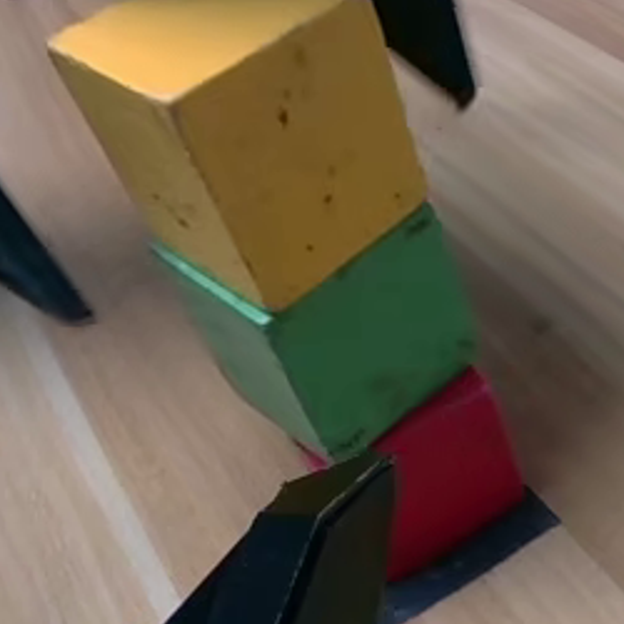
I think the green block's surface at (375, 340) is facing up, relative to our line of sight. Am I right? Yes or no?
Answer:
No
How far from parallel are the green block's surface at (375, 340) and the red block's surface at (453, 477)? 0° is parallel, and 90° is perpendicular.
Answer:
11°
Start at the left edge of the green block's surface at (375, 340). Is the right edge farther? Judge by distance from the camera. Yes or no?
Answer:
Yes
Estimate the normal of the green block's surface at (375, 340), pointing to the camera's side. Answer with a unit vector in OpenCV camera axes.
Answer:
(0.52, 0.36, -0.78)
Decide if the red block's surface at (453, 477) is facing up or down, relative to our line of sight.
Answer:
Down
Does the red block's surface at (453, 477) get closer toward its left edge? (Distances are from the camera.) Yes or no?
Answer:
Yes
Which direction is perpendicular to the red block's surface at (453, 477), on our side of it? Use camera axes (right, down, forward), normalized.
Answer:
(0.35, 0.40, -0.85)
